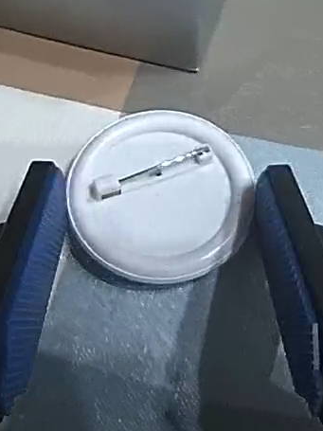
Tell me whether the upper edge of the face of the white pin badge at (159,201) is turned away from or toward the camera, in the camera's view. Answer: away from the camera
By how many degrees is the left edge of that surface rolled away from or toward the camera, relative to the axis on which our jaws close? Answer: 3 deg away from the camera
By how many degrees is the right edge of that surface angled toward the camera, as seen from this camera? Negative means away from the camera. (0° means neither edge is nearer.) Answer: 3
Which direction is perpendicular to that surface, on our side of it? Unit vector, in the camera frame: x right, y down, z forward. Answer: (-0.05, -0.34, -0.94)
